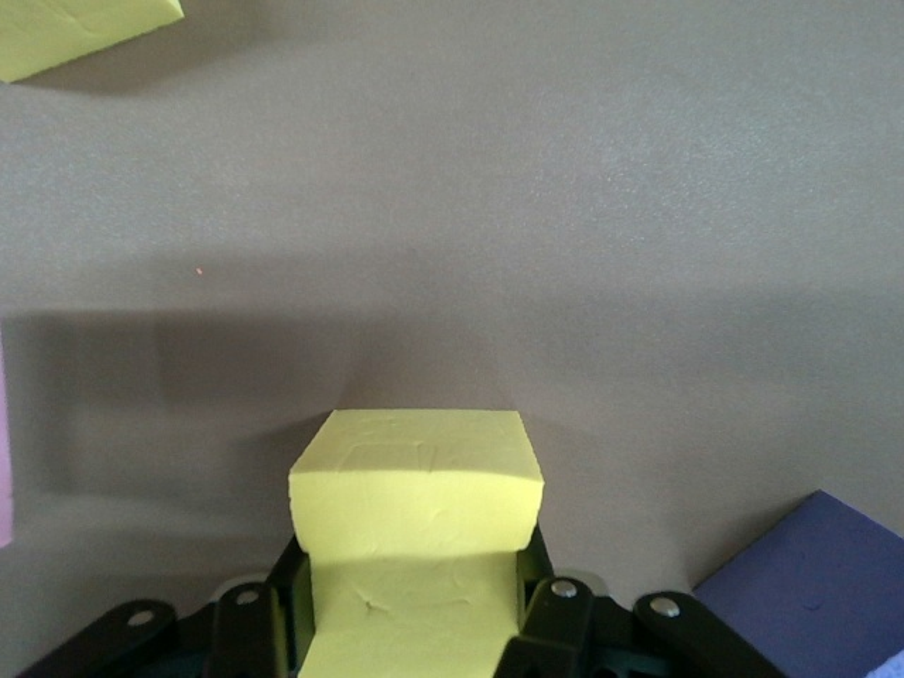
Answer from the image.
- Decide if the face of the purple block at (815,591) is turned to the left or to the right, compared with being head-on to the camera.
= left
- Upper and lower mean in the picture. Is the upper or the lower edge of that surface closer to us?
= lower
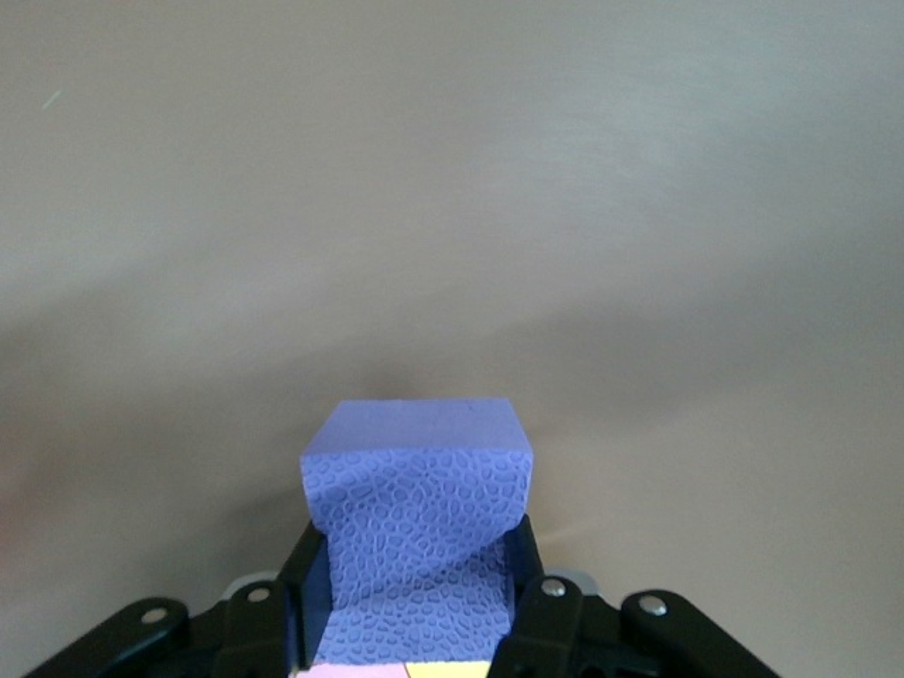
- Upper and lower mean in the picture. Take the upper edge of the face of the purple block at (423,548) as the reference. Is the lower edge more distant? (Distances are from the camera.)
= yes
